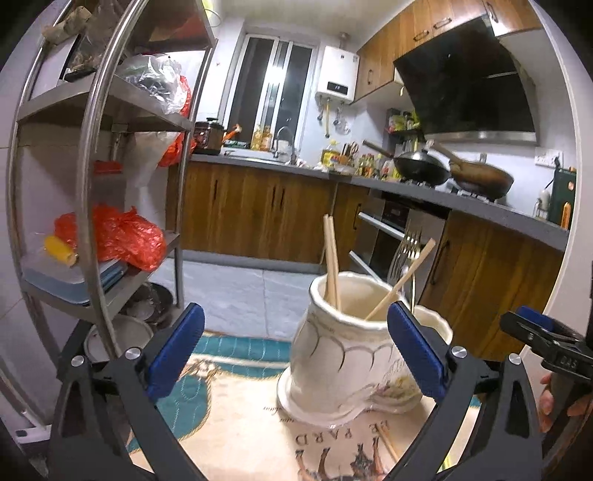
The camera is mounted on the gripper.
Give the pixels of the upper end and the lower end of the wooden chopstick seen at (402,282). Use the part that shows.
(434,240) and (366,321)
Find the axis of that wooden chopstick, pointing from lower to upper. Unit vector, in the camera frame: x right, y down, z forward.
[0.57, -0.79, -0.24]
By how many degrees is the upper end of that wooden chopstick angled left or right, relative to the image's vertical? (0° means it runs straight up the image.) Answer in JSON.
{"direction": "right", "degrees": 40}
